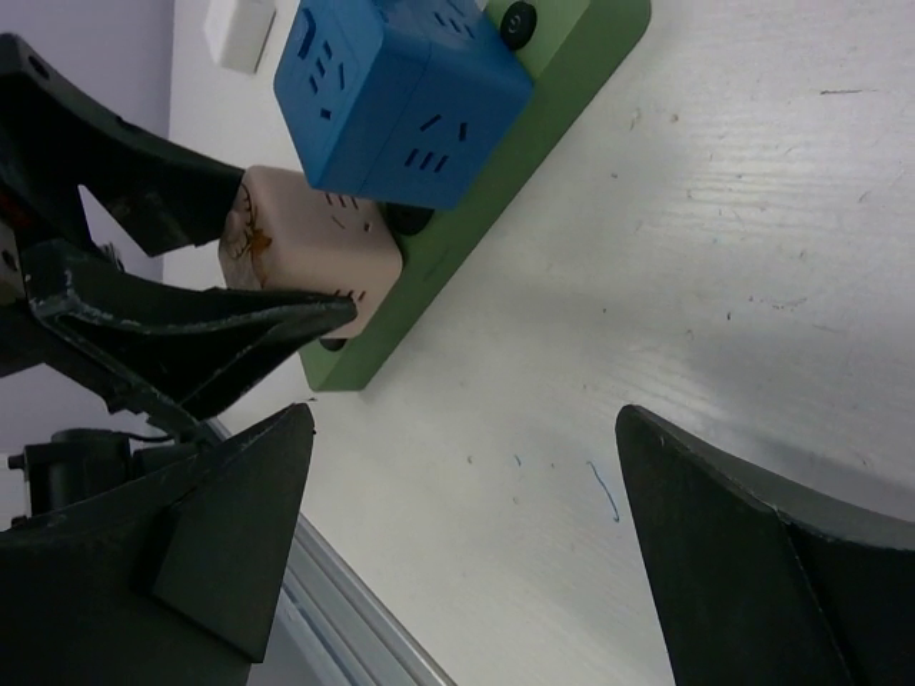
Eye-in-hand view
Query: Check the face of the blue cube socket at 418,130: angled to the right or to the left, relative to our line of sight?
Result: Right
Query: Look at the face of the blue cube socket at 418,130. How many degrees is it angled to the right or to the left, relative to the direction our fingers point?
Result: Right by 22 deg
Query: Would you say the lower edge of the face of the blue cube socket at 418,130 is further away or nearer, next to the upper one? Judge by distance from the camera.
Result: Further away
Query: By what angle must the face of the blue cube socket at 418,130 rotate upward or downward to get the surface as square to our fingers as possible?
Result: Turn it up by 15 deg
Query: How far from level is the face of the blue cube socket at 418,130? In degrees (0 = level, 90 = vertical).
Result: 89 deg
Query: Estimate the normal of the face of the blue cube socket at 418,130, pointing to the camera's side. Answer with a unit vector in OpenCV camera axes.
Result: [0.35, 0.84, -0.41]
